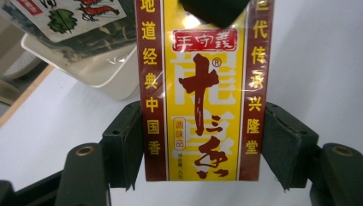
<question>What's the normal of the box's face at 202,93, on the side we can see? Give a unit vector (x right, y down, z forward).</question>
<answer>[-0.04, 0.16, -0.99]</answer>
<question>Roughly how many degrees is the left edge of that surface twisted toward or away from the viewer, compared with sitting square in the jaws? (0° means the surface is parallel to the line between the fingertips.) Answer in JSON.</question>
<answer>{"direction": "away", "degrees": 2}</answer>
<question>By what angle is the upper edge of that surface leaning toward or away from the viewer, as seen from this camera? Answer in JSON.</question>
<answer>{"direction": "toward", "degrees": 6}</answer>
